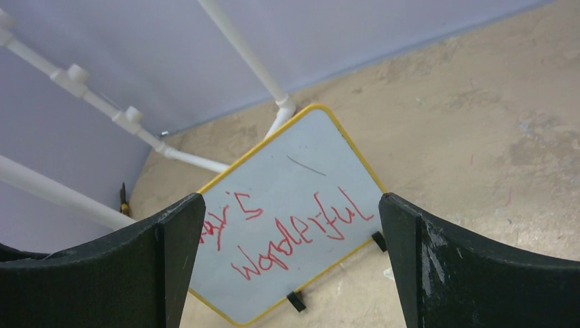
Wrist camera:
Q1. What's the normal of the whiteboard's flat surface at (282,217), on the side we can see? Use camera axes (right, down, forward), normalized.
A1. (0.14, 0.36, -0.92)

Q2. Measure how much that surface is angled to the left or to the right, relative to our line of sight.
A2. Right by 8 degrees

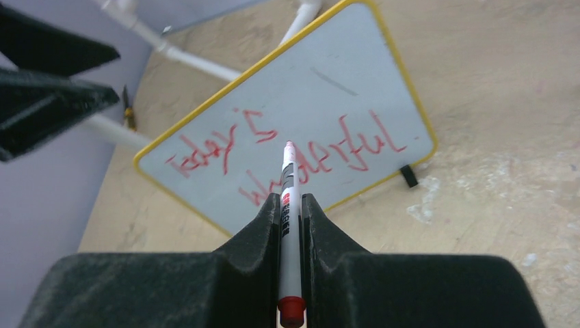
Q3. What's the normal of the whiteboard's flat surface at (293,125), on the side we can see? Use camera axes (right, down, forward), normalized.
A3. (0.08, 0.62, -0.78)

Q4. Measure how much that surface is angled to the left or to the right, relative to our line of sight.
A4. Right by 6 degrees

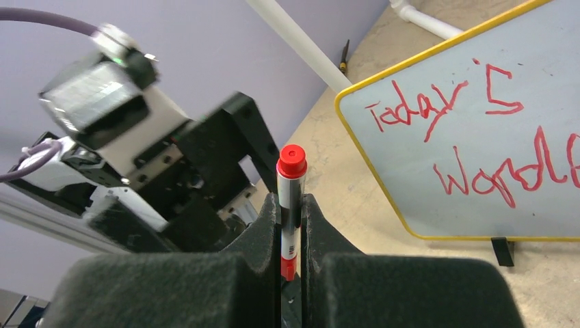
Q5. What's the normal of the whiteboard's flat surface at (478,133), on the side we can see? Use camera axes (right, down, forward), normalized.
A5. (-0.56, 0.58, -0.59)

